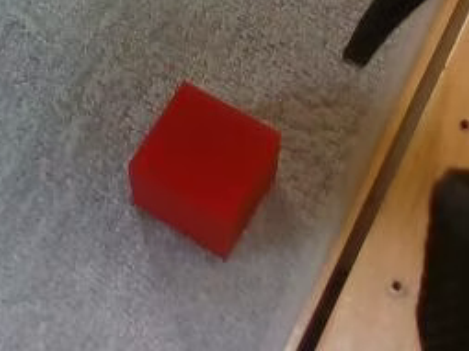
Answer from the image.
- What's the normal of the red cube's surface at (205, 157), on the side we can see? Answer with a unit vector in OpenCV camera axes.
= x=0.05, y=-0.34, z=-0.94
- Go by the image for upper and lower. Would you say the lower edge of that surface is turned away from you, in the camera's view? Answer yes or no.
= No.
